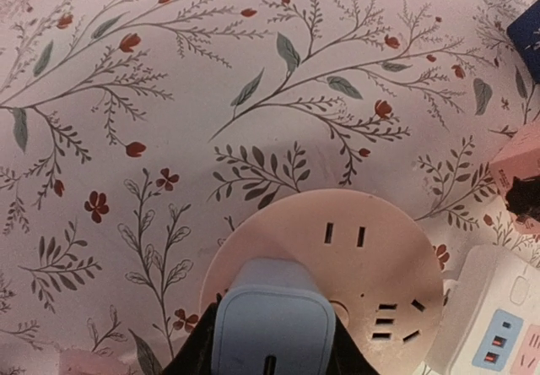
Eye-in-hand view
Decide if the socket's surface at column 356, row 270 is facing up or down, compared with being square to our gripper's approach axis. Up
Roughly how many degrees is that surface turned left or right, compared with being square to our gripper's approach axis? 1° left
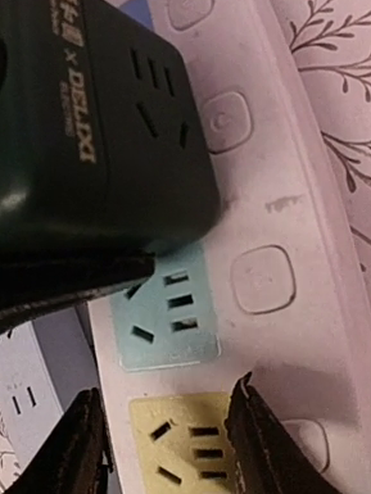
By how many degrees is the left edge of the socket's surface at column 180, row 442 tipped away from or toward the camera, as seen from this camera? 37° away
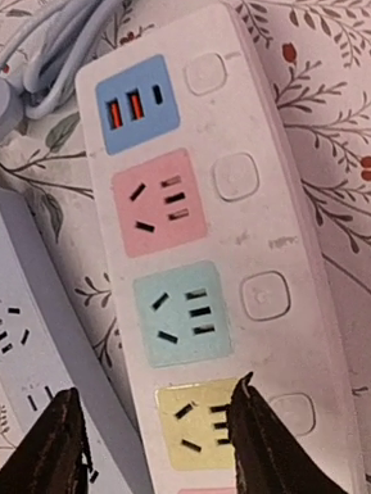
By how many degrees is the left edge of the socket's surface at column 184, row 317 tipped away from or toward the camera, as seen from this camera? 24° away
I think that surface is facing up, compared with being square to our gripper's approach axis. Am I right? Yes
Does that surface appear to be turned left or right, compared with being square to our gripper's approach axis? Left
